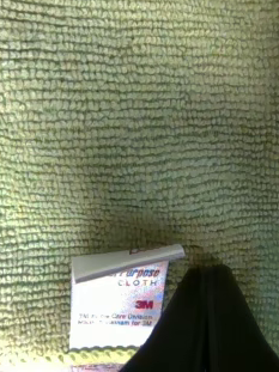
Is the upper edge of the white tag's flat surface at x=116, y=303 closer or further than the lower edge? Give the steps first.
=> Normal (right, down, forward): x=0.00, y=0.34, z=-0.94
Result: closer
